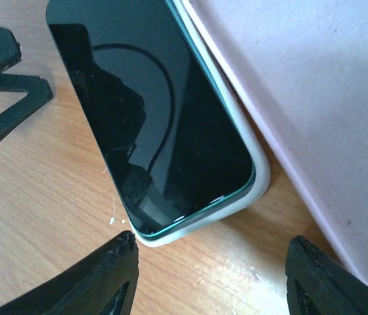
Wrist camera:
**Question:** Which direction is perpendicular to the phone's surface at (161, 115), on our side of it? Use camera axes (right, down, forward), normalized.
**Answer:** [-0.57, -0.01, -0.82]

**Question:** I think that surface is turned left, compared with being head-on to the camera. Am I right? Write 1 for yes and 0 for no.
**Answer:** 1

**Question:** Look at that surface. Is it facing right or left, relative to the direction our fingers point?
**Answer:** Left.

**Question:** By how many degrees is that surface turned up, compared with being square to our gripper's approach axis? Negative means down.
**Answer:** 29

